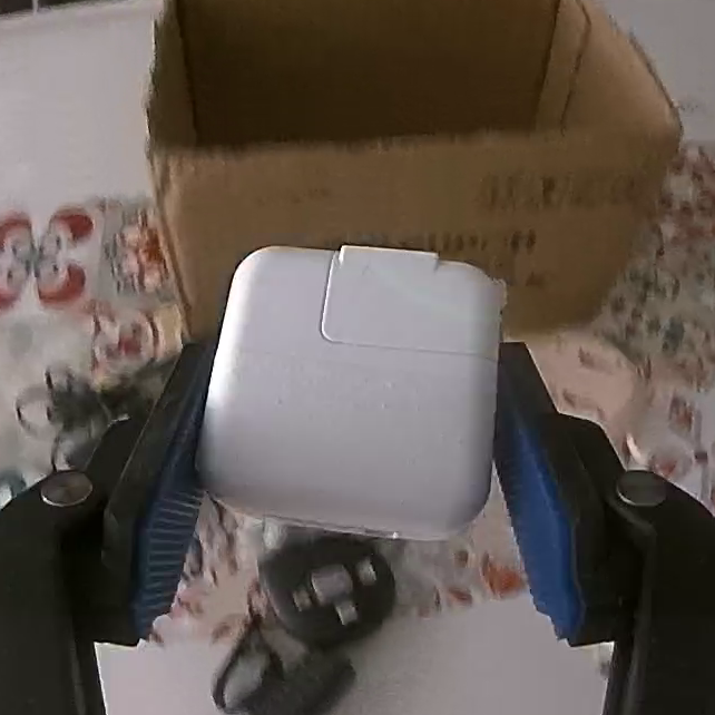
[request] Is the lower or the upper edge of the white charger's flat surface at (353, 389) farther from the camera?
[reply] the upper edge
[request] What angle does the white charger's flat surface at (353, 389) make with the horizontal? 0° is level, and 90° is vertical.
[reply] 17 degrees
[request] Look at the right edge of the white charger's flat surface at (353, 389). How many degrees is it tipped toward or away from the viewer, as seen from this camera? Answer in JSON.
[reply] {"direction": "toward", "degrees": 3}
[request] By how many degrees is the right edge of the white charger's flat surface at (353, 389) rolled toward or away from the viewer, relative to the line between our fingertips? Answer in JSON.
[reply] {"direction": "toward", "degrees": 3}
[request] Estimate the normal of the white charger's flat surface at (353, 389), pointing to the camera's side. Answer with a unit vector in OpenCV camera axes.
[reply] (-0.04, -0.28, -0.96)
